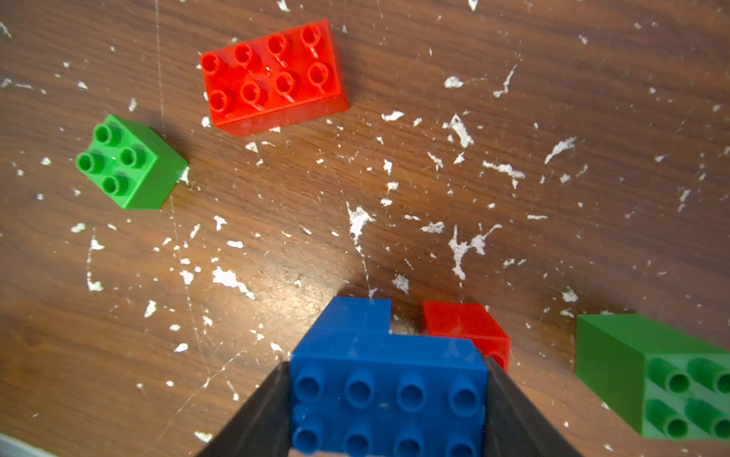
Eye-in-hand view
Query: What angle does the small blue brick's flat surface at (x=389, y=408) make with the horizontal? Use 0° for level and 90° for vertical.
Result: 5 deg.
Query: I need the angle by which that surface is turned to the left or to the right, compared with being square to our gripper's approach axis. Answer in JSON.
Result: {"direction": "left", "degrees": 5}
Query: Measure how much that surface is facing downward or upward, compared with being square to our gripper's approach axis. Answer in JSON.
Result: {"direction": "up", "degrees": 27}
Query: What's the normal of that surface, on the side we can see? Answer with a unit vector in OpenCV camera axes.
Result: x=-0.14, y=-0.03, z=-0.99
